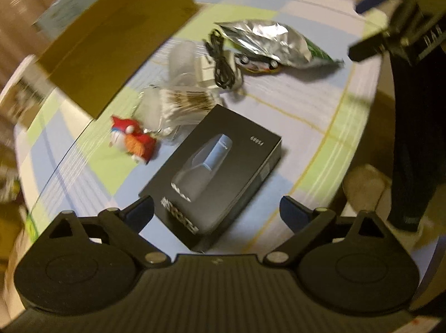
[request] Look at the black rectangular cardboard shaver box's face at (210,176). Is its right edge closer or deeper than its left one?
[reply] closer
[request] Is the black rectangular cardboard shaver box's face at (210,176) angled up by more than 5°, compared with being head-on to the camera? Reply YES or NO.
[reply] YES
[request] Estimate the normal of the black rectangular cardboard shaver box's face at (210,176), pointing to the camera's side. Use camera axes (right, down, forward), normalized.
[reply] (-0.21, -0.35, -0.91)
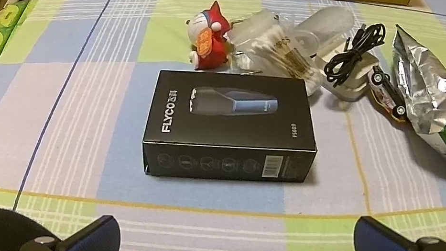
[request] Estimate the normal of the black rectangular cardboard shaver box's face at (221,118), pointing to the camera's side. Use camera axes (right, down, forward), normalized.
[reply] (0.03, -0.64, -0.77)
